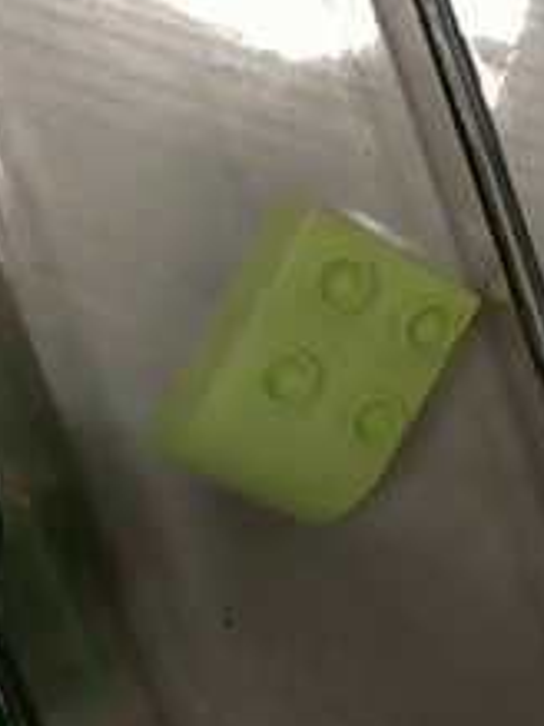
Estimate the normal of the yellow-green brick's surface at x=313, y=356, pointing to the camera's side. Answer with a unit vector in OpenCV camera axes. x=0.03, y=0.19, z=-0.98
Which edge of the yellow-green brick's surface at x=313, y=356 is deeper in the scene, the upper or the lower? Lower.
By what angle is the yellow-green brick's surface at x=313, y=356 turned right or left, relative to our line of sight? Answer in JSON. {"direction": "right", "degrees": 4}
